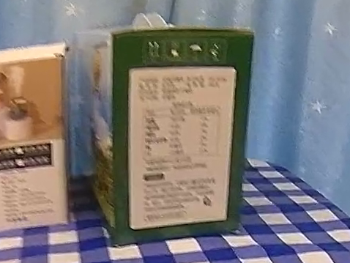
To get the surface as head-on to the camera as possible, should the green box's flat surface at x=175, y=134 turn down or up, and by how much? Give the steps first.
Normal (right, down, forward): [0.25, 0.21, -0.95]
Result: Turn it up by 13 degrees
